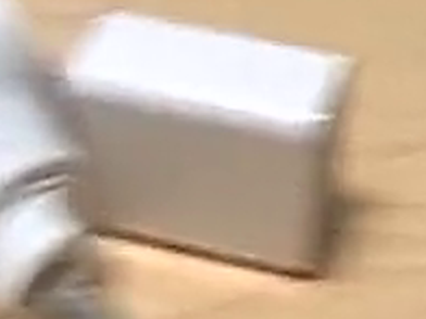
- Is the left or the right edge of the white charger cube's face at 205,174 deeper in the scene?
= the left edge
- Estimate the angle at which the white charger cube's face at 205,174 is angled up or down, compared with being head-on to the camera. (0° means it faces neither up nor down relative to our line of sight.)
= 38 deg down
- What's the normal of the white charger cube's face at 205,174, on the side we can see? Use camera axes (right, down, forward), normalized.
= [-0.29, 0.59, -0.76]
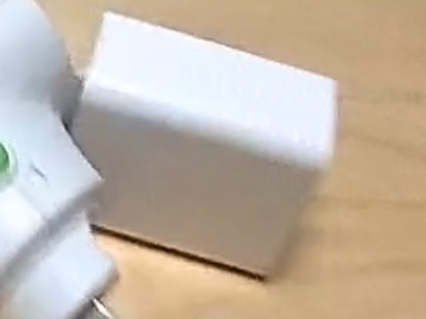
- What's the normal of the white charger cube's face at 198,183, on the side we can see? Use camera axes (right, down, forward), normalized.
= [-0.05, 0.65, -0.76]
